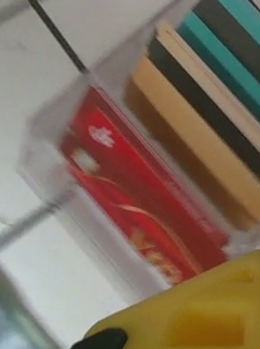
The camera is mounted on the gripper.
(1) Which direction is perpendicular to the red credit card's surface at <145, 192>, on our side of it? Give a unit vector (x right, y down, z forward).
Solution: (-0.59, 0.36, -0.72)
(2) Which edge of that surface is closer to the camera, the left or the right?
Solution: The right edge
